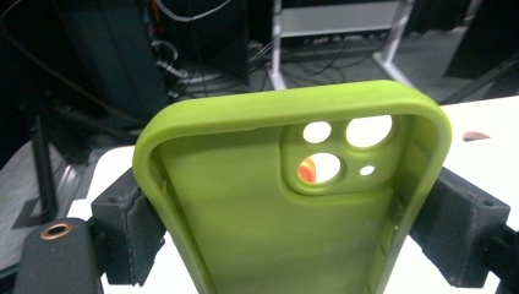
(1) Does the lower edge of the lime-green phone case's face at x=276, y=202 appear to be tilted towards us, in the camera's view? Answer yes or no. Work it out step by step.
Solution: Normal (right, down, forward): [0.05, 0.52, -0.85]
Result: No
